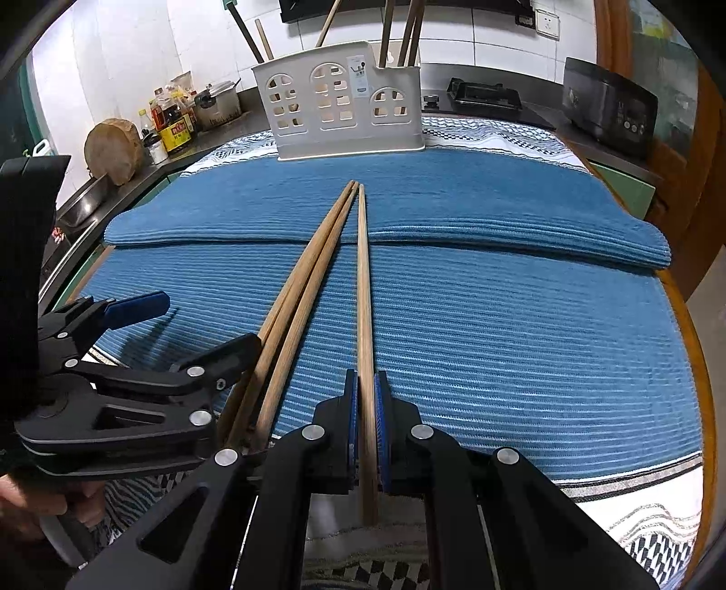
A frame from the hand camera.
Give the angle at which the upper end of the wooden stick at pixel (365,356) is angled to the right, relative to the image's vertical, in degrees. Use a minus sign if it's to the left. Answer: -1
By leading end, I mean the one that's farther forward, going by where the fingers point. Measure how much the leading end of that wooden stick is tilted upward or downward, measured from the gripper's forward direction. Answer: 38 deg upward
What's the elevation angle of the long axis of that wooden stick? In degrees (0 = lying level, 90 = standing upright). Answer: 1 deg
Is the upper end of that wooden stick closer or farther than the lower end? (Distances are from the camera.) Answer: farther
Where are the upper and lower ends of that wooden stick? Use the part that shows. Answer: (361,184) and (369,525)
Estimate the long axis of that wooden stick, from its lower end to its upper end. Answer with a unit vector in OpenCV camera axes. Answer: (-0.02, -0.76, 0.65)
